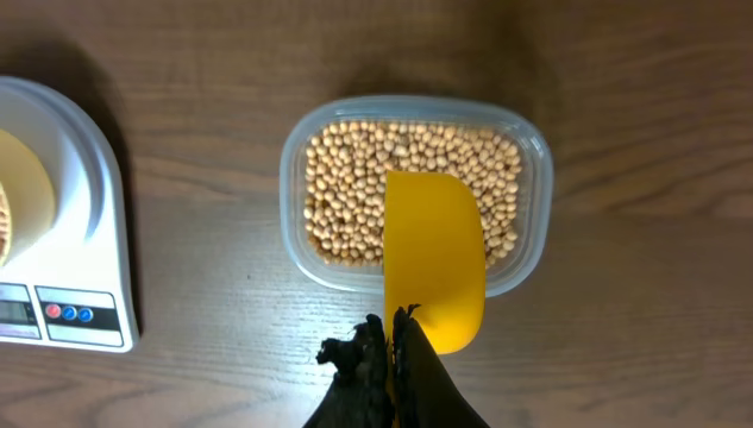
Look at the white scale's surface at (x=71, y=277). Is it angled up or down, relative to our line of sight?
down
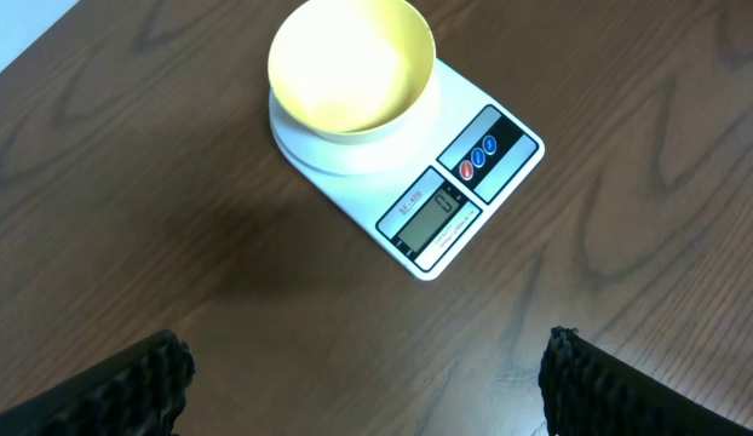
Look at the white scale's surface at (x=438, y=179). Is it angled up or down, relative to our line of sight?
up
